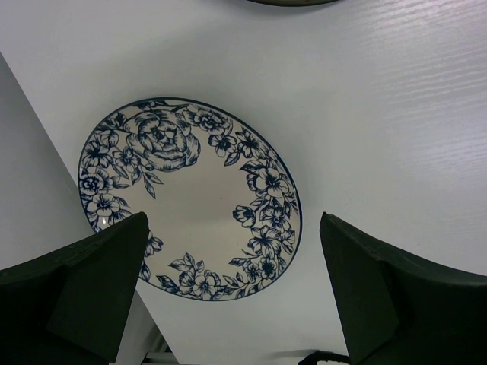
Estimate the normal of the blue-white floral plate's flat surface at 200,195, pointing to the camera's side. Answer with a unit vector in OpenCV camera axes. [-0.22, 0.45, -0.87]
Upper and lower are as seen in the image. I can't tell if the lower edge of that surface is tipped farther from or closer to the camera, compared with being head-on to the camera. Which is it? Farther
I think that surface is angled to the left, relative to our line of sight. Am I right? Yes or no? Yes
